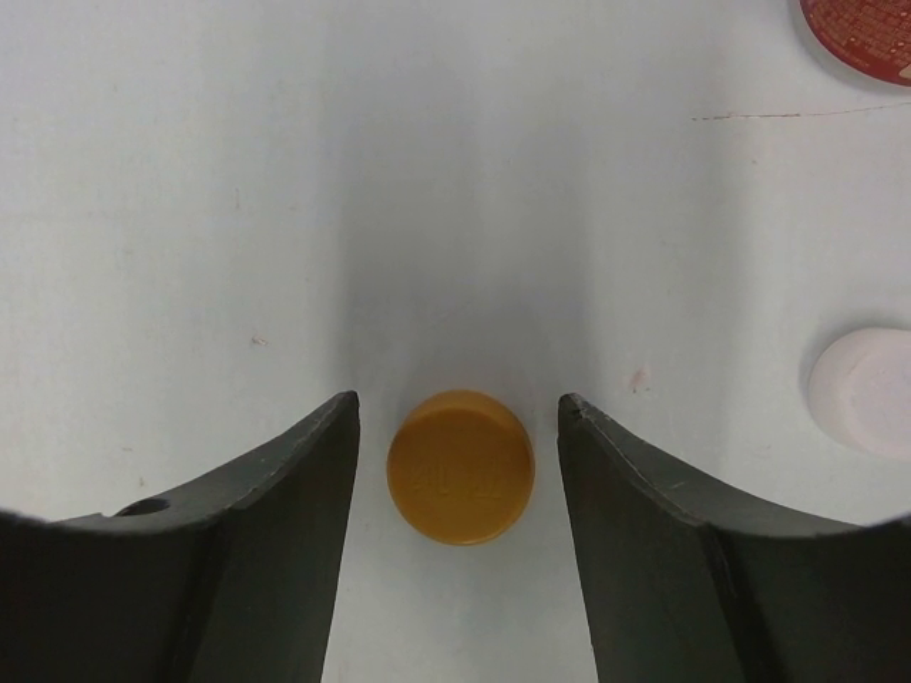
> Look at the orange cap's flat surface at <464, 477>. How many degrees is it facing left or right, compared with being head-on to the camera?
Left by 6 deg
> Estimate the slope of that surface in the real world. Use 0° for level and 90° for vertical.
2 deg
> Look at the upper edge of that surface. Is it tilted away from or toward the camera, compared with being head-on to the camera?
Toward
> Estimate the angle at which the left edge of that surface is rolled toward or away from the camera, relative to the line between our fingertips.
Away by 5 deg
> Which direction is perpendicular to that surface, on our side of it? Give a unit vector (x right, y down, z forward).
x=-0.11, y=0.08, z=-0.99
